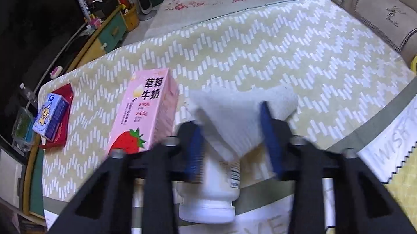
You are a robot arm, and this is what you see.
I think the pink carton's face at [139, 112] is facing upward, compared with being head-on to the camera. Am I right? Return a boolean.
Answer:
True
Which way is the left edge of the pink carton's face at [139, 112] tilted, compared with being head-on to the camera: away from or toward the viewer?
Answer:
Away from the viewer.
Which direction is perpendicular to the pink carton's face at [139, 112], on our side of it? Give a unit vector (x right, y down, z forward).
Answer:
(-0.22, -0.50, -0.84)
